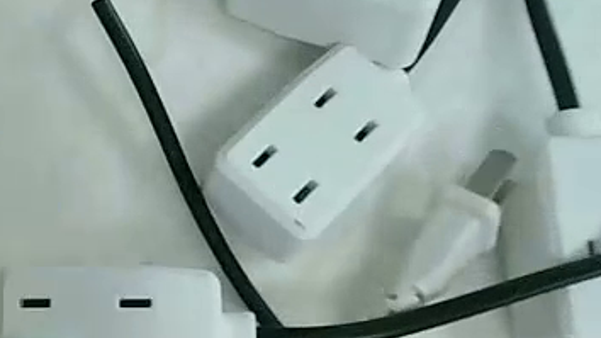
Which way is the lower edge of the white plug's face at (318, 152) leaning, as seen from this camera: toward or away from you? toward
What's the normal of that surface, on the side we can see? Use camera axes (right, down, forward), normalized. [0.30, -0.42, -0.86]
